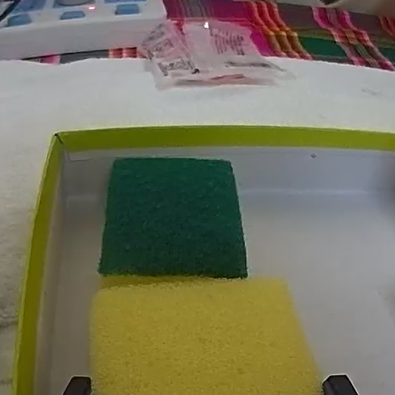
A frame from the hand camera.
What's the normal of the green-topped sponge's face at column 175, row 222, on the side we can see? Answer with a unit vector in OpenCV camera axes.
x=0.06, y=-0.71, z=-0.70
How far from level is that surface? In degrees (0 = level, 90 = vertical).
1°
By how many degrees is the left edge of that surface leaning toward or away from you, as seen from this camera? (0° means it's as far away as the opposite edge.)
2° toward me
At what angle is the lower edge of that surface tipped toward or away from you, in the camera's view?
42° toward me
